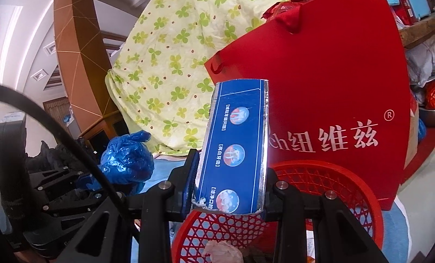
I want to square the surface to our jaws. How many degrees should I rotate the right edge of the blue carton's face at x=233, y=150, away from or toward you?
turn it away from me by 14 deg
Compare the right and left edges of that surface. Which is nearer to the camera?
right
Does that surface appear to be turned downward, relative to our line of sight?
no
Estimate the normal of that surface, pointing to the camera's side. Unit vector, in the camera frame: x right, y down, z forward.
(-0.26, -0.46, -0.85)
